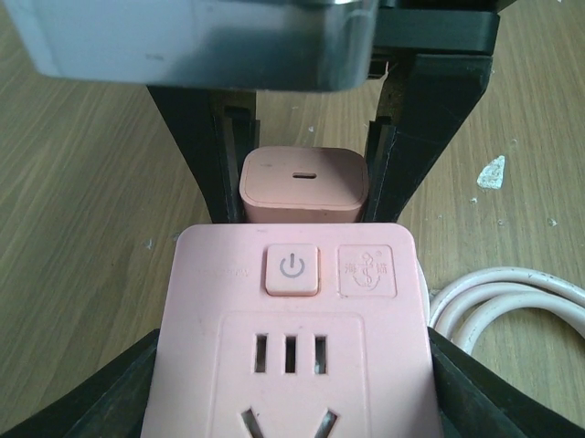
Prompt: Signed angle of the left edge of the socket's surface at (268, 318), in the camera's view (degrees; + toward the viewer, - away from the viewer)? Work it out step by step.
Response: Normal (right, down, forward): [-0.04, -0.50, -0.86]
Result: -6

